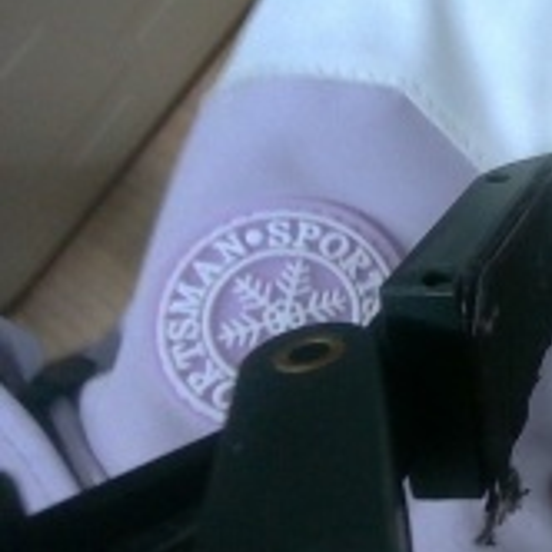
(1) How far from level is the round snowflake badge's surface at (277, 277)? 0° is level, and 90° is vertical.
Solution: 23°
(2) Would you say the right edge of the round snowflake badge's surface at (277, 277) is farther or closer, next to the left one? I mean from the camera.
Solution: Closer
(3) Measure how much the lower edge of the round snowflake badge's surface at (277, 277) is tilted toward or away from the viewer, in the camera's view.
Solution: 4° away
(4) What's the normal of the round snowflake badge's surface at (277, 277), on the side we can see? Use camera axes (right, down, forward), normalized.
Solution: (-0.54, 0.06, -0.84)
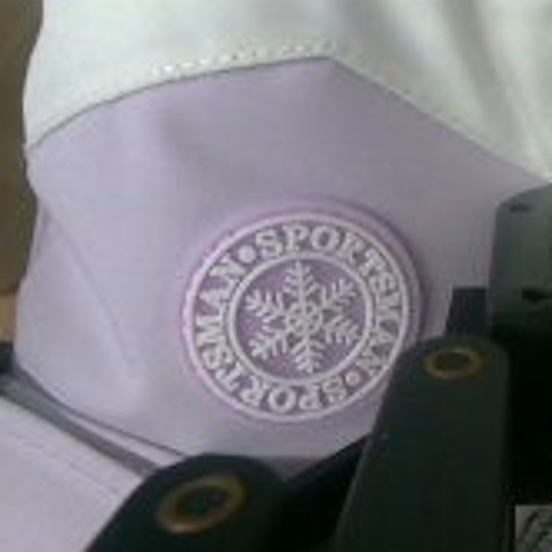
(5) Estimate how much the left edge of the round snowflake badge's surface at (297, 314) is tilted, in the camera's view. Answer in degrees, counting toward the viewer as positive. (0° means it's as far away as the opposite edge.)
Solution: -8
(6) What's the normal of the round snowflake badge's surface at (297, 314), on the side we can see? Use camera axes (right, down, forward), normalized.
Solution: (-0.16, 0.21, -0.97)
